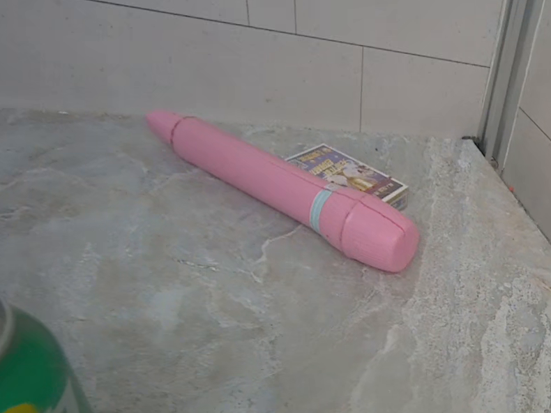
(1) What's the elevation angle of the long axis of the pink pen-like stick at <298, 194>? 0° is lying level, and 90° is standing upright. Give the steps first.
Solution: Ends: left <148, 114>; right <413, 255>
Axis, right to left (right, down, forward): (-0.65, -0.36, 0.67)
Up: (-0.01, -0.84, -0.55)
Result: 3 degrees
